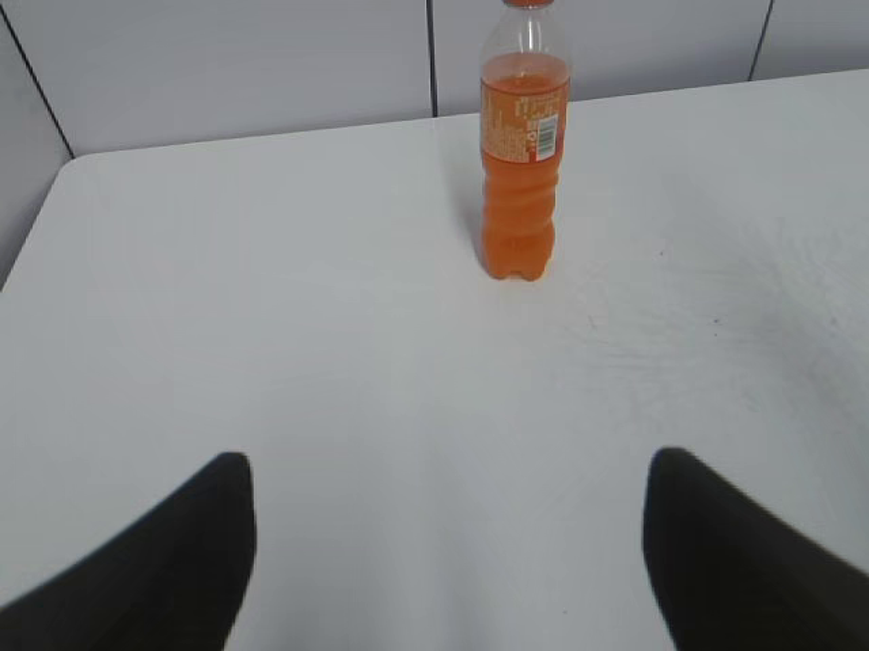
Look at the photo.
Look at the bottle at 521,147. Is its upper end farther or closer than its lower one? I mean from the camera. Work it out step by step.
Ends: upper 525,0; lower 518,279
Axis, lower to upper (right, down, forward): (-0.06, -0.77, -0.63)
Result: Closer.

